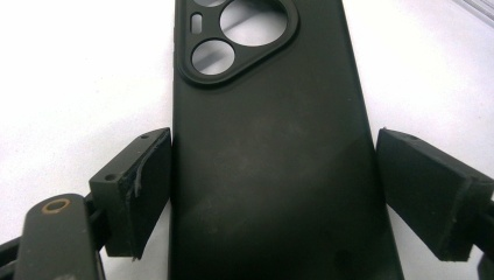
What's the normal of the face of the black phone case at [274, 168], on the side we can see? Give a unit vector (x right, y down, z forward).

x=-0.04, y=-0.30, z=-0.95

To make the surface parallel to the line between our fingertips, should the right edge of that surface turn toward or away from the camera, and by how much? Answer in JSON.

{"turn": "away", "degrees": 2}

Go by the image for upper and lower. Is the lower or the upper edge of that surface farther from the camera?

Upper.

